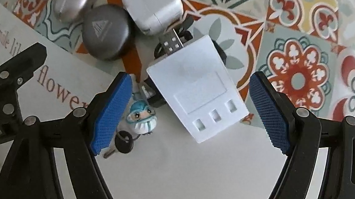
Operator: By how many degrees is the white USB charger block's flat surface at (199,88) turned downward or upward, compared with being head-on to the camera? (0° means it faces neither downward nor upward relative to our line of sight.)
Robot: downward by 22 degrees
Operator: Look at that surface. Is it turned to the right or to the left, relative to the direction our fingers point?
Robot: to the right
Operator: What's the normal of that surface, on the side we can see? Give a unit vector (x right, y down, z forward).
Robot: (0.09, 0.42, -0.90)
